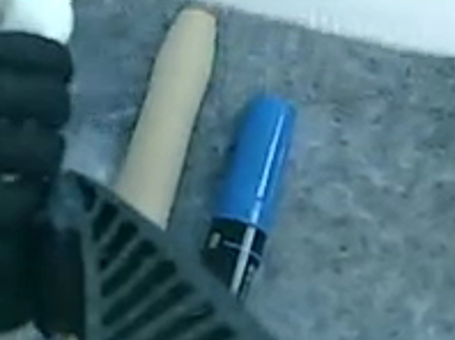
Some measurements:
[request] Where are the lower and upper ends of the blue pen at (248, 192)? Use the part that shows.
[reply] (221, 290) and (275, 96)
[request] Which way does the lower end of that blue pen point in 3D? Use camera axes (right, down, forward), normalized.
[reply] x=-0.28, y=0.90, z=-0.33
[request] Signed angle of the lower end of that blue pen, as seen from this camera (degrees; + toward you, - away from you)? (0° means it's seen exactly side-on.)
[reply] 19
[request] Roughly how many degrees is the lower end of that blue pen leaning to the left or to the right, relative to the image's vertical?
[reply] 16 degrees to the left
